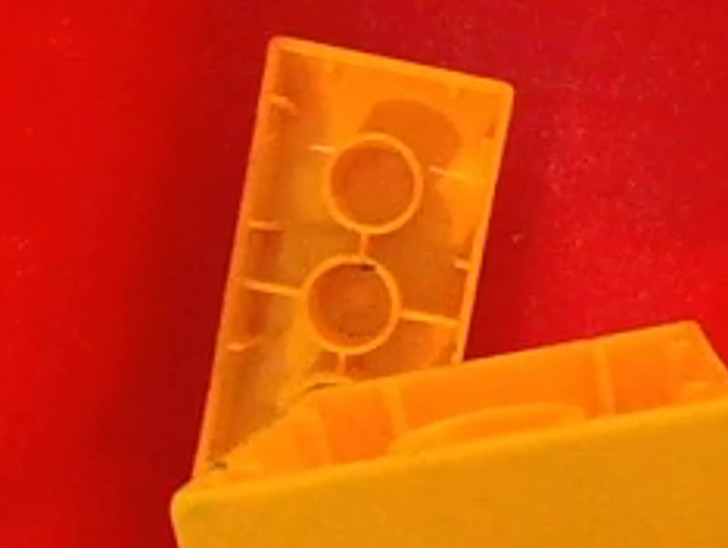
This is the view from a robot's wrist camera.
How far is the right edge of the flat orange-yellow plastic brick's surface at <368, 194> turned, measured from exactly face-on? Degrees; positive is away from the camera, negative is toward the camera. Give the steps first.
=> Normal (right, down, forward): x=-0.10, y=0.01, z=-1.00
Result: -5
